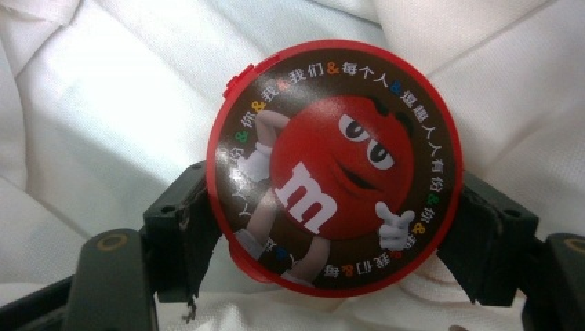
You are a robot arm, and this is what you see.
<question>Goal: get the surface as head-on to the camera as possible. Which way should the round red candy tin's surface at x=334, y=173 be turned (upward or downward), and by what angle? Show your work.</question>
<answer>Normal (right, down, forward): (-0.02, 0.09, -1.00)
Result: Turn it 6 deg upward</answer>
